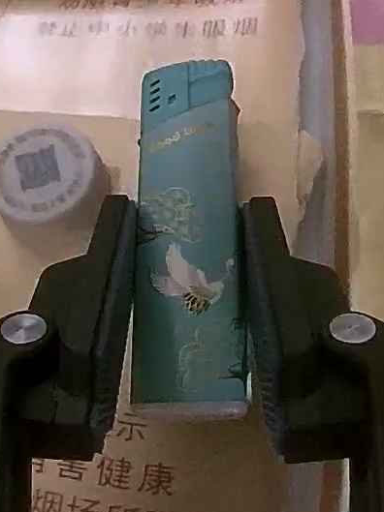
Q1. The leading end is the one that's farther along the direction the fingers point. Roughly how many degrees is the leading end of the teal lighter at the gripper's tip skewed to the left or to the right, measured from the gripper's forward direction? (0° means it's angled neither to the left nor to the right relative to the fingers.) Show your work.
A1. Ends: upper 183,60; lower 193,419
Axis, lower to upper (right, down, forward): [-0.03, -0.93, 0.36]
Fingers: [0.00, -0.56, 0.83]
Result: 2 degrees to the left

